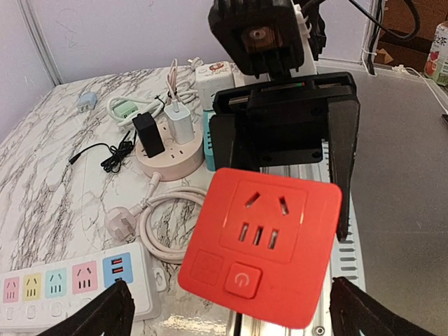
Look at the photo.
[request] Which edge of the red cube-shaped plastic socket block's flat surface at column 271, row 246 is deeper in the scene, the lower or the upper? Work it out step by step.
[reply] Normal (right, down, forward): [-0.37, -0.47, -0.80]
Result: upper
